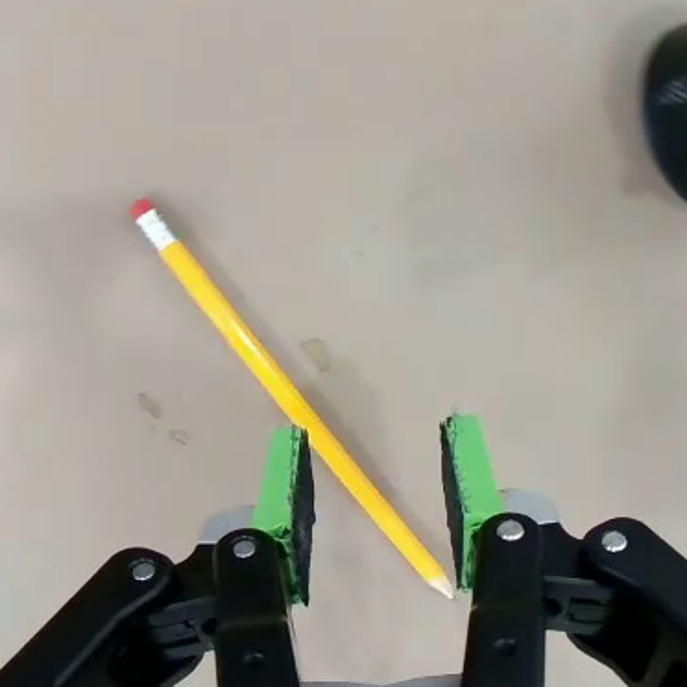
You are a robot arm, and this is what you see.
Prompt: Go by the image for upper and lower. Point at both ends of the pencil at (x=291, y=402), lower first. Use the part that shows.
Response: (x=453, y=595) and (x=137, y=201)

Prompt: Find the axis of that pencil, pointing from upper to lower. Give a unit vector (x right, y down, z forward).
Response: [0.59, 0.78, 0.23]

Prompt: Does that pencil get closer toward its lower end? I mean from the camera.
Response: no

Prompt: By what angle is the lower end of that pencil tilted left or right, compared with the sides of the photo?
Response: 39° right

